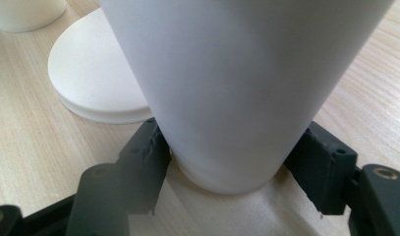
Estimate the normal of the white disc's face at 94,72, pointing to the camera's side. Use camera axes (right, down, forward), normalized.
(-0.06, -0.49, -0.87)
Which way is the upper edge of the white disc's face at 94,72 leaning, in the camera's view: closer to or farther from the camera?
farther from the camera
